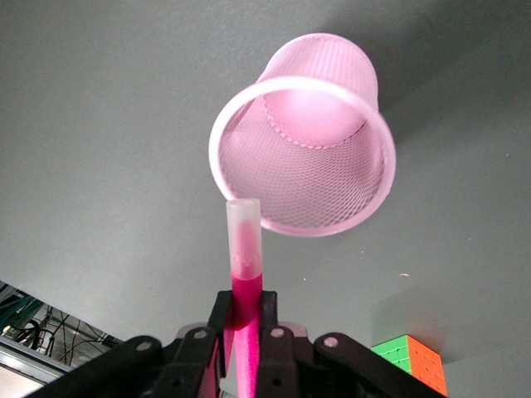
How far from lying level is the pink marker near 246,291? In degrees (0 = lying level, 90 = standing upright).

28°

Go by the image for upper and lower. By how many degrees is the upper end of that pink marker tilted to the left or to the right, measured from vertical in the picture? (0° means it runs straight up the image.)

1° left

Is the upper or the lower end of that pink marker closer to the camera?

upper

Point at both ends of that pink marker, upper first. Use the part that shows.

245,199 and 247,397

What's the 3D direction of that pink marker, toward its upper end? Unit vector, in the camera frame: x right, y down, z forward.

[0.00, -0.98, -0.19]

